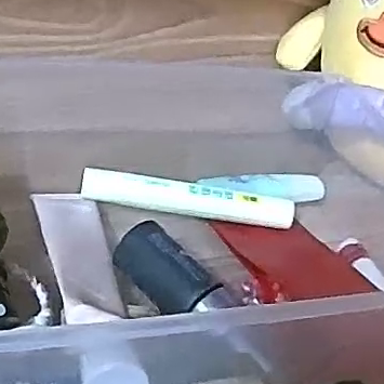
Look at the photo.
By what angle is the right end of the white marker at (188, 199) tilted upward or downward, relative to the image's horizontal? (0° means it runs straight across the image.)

down by 9 degrees

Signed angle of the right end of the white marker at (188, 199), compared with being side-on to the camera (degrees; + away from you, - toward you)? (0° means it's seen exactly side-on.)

6

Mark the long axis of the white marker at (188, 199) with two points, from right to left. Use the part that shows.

(294, 216) and (82, 182)

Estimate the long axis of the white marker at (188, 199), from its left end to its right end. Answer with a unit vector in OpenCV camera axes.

x=0.98, y=0.16, z=0.10

